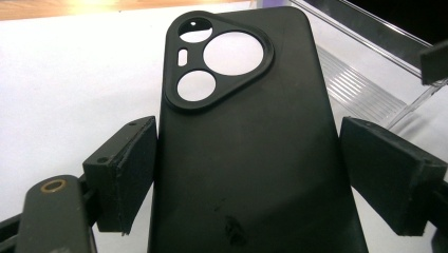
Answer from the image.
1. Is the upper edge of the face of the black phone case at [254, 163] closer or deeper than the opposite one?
deeper
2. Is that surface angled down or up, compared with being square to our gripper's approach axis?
up
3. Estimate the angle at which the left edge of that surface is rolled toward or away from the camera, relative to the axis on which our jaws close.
3 deg away from the camera
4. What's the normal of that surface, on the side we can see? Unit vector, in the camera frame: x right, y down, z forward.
(-0.06, -0.37, -0.93)
